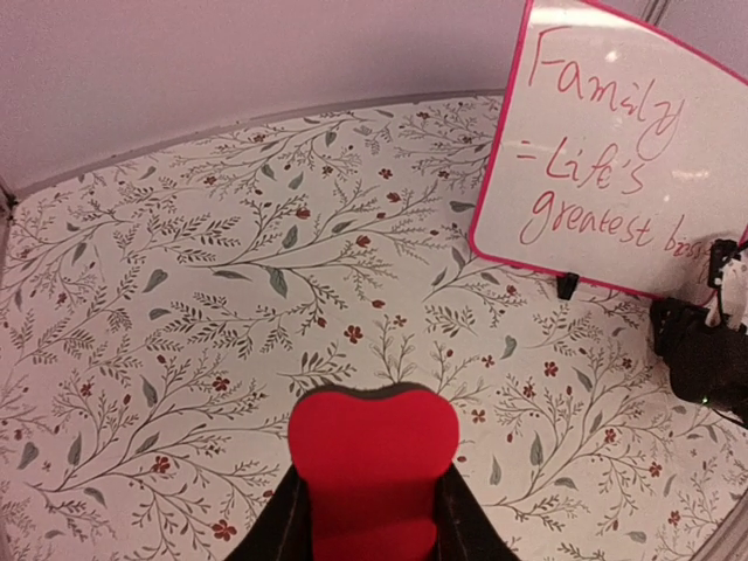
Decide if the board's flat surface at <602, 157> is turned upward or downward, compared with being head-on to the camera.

downward

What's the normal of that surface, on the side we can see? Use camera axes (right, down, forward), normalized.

x=-0.13, y=0.53, z=-0.84

